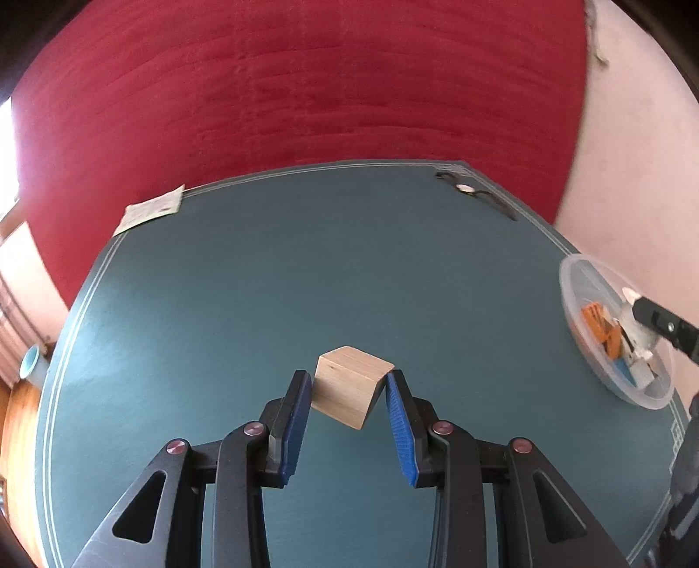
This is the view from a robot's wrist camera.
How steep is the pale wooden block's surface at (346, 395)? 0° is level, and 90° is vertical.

58 deg

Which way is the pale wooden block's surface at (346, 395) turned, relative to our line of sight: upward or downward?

downward

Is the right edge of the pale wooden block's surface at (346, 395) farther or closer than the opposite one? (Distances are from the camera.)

closer

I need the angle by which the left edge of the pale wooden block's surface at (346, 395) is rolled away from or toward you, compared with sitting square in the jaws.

away from me by 23 deg

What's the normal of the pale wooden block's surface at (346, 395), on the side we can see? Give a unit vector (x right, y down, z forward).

(-0.39, 0.13, -0.91)

